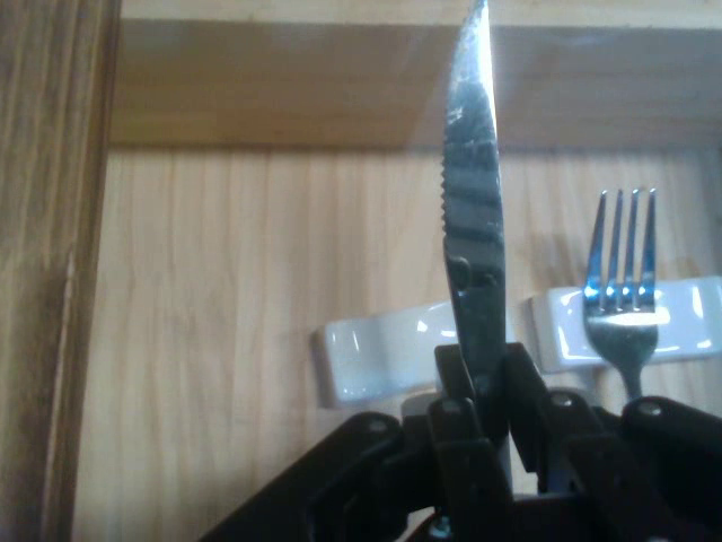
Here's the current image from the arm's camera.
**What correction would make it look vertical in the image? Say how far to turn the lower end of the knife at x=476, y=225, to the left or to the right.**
turn it left by 2°

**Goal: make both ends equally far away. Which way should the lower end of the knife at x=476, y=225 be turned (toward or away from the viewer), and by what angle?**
turn it toward the viewer by 3°

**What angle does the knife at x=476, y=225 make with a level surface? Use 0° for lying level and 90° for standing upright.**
23°

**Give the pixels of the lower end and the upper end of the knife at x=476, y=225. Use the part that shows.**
x=485, y=438 and x=468, y=2

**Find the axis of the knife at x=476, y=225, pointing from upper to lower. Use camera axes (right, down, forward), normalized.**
(0.06, 0.99, 0.11)

